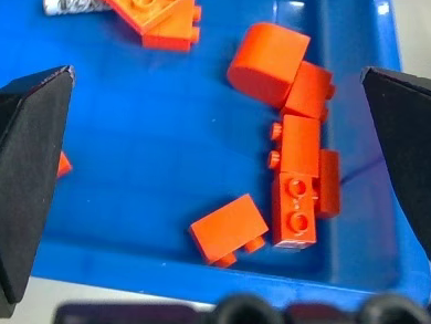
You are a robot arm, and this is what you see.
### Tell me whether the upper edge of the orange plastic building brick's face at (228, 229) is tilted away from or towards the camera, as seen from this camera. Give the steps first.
Normal (right, down, forward): [0.14, -0.33, -0.93]
Result: Away from the camera

